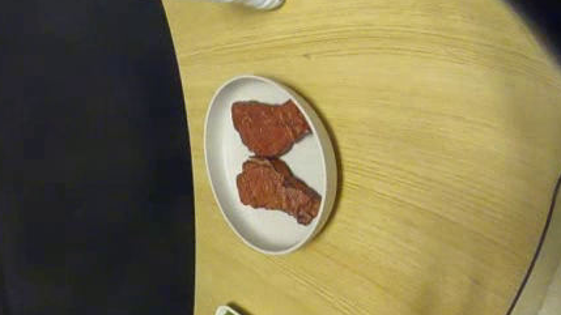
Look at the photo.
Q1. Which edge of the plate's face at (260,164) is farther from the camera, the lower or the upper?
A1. the lower edge

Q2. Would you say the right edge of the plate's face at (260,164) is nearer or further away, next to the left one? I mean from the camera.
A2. nearer

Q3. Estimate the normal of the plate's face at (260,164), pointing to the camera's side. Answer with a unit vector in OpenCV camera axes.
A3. x=-0.76, y=0.12, z=-0.64

